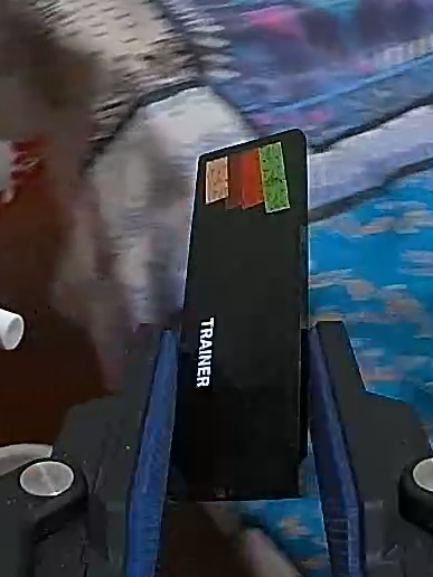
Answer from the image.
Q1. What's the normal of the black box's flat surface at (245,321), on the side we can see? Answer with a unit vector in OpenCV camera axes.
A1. [-0.27, -0.48, -0.83]

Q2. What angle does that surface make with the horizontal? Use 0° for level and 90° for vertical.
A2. 9°

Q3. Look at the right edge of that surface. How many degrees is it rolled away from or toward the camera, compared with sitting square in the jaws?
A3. toward by 15°

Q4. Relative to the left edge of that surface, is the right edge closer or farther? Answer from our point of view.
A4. closer

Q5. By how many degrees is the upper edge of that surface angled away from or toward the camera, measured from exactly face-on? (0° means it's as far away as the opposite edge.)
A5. away by 27°

